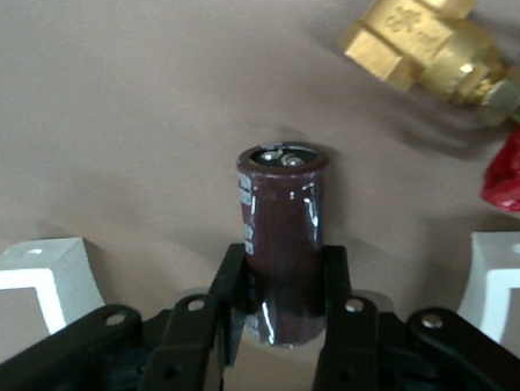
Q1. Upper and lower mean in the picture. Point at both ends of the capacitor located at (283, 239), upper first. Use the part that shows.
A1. (280, 142) and (285, 347)

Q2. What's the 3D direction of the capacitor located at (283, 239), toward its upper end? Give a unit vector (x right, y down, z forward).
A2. [-0.04, -0.94, -0.35]

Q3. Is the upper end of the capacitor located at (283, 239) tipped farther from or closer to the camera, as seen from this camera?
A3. Closer

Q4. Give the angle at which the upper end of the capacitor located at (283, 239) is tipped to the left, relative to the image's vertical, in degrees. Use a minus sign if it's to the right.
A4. 1

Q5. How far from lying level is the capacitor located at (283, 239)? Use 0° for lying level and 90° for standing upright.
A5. 3°

